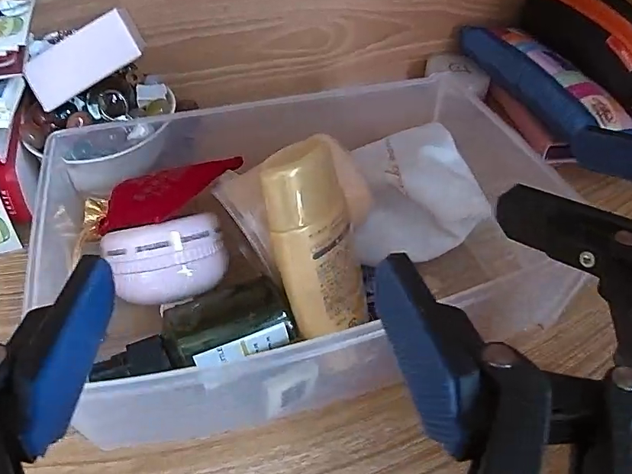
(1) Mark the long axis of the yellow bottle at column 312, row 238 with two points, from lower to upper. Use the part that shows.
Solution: column 330, row 334 and column 293, row 142
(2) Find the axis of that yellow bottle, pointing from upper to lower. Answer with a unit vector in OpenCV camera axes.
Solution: (0.18, 0.92, 0.34)
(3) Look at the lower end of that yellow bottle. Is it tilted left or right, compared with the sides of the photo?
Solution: right
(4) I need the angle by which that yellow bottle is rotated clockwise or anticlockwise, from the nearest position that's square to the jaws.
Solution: 13° anticlockwise
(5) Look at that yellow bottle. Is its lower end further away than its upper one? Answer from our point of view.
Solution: yes
